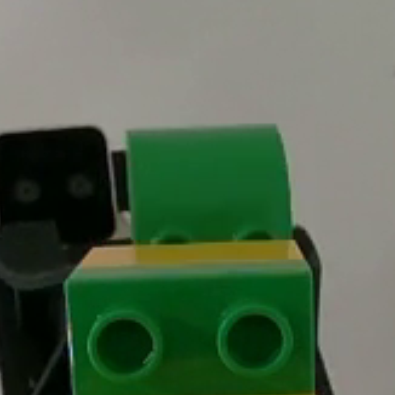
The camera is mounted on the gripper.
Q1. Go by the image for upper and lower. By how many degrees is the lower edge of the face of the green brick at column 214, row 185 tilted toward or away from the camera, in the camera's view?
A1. 20° toward the camera

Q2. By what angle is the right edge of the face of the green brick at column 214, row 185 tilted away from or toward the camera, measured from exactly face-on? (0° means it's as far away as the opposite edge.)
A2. 3° away from the camera

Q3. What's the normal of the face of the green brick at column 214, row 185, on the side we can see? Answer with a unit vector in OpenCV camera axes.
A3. (0.04, -0.33, -0.94)

